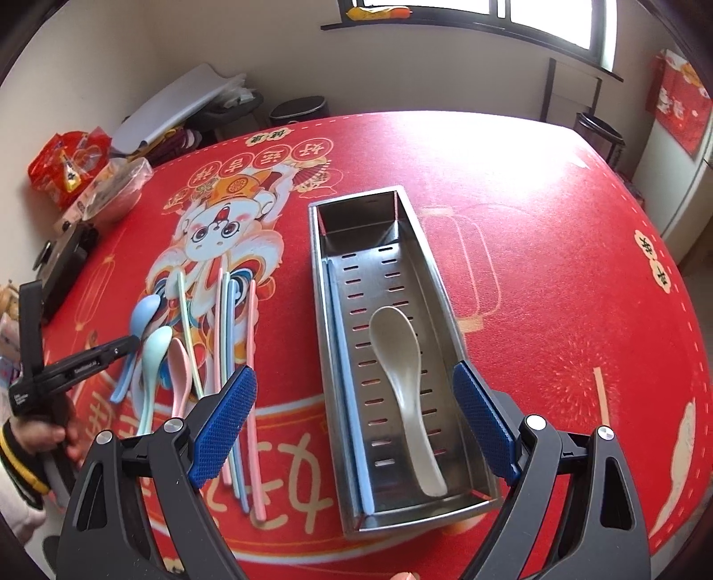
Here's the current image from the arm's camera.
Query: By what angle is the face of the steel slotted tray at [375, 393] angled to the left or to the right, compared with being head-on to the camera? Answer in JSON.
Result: {"direction": "left", "degrees": 3}
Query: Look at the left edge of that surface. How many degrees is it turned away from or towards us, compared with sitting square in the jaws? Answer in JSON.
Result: {"direction": "away", "degrees": 8}
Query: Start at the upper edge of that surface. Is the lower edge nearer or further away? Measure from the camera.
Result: nearer
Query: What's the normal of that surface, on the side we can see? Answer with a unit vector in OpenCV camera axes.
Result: (-0.13, -0.54, -0.83)
